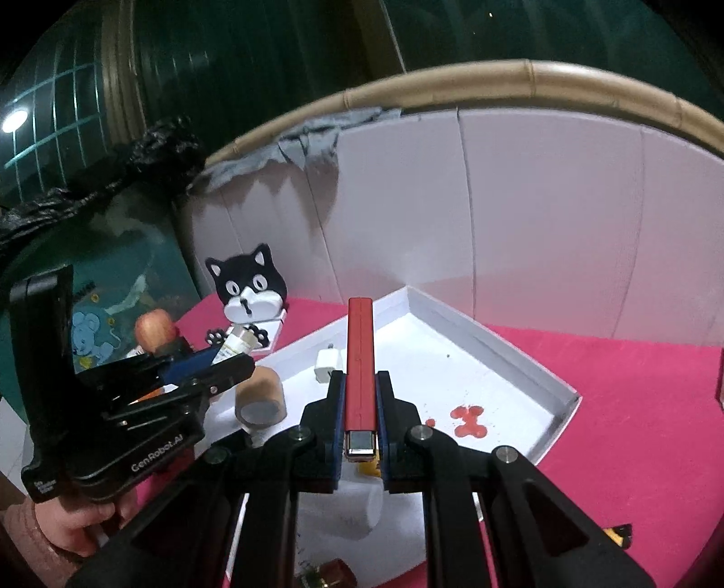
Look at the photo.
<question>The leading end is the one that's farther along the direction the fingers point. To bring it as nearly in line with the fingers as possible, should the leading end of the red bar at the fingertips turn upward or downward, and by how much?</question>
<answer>turn it down by 28 deg</answer>
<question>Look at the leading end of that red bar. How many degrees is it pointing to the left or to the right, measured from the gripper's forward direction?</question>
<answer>0 deg</answer>
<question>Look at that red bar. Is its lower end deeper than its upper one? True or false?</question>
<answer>false</answer>
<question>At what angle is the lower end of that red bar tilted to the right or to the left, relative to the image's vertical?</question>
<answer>0 deg</answer>
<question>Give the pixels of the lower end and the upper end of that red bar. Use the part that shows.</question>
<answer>361,472 and 360,297</answer>
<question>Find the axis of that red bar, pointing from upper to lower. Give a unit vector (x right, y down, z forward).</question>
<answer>[0.00, 0.66, -0.76]</answer>
